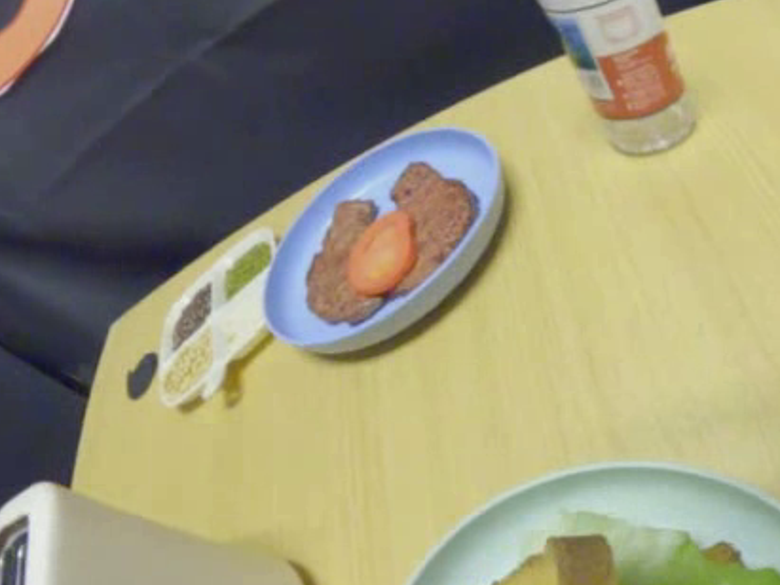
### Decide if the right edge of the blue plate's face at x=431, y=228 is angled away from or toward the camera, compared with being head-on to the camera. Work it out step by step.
Normal (right, down, forward): [-0.60, -0.53, -0.61]
Result: toward the camera

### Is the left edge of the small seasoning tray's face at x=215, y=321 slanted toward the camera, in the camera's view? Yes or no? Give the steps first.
Normal (right, down, forward): [-0.59, -0.56, -0.58]
Result: no

